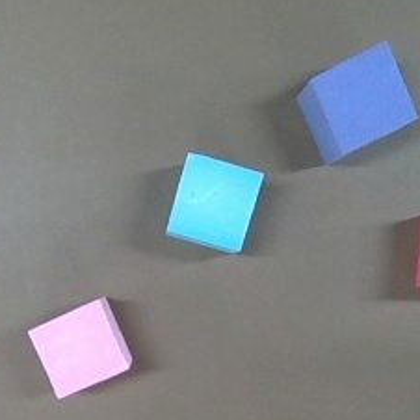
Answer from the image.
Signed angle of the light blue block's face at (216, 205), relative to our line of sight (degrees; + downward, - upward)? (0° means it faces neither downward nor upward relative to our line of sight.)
-5
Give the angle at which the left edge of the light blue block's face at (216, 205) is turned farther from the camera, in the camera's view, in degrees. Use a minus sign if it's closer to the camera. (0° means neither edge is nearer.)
-4
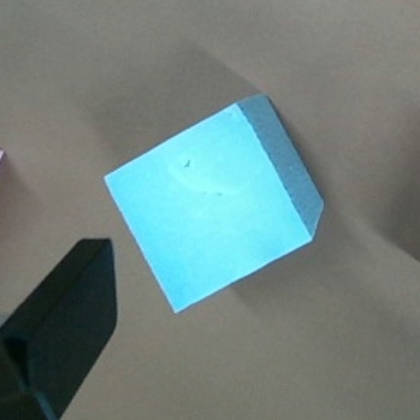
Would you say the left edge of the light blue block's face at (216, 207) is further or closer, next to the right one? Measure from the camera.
further
